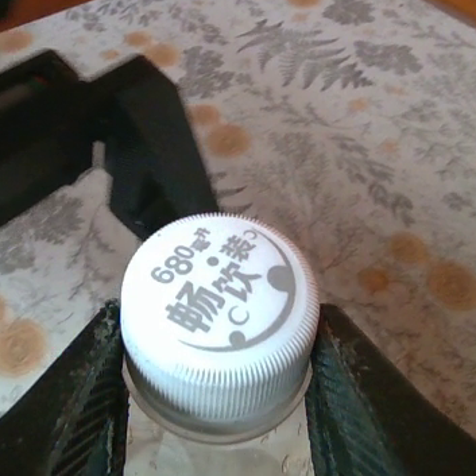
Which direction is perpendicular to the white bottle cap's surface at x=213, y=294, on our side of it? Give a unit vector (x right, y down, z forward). [0.10, -0.55, -0.83]
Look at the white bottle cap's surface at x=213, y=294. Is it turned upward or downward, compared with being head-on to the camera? Up.
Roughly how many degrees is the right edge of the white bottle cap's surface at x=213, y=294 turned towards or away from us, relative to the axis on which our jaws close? Away by 4 degrees.
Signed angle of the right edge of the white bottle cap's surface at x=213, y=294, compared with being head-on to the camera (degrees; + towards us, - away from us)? -4
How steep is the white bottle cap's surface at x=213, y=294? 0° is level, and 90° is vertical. 6 degrees.
